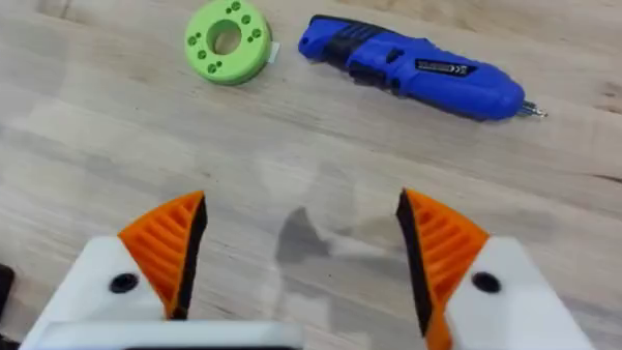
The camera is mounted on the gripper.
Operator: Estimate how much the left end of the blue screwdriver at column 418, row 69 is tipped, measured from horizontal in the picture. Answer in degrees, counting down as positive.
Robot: -21
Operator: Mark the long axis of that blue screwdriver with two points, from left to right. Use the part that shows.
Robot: column 304, row 27 and column 545, row 117
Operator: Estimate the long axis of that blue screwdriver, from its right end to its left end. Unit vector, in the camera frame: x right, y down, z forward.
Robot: (-0.89, -0.41, 0.18)
